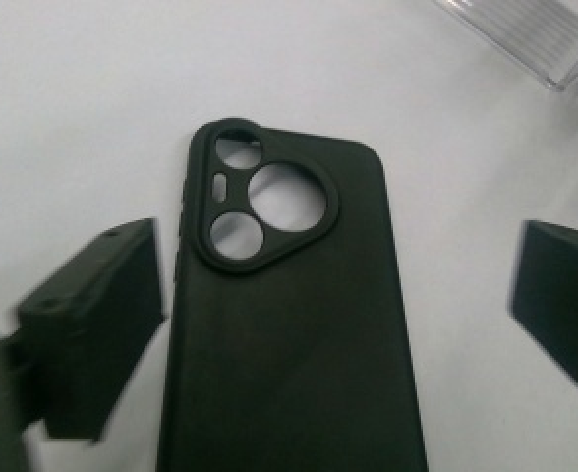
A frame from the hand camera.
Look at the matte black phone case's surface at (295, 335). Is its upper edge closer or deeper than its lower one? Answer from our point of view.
Deeper.

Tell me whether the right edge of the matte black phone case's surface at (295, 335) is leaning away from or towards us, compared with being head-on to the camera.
Away from us.

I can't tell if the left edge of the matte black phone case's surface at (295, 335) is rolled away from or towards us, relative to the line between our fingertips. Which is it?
Towards us.

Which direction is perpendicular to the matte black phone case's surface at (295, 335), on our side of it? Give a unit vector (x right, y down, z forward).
x=0.25, y=-0.43, z=-0.87

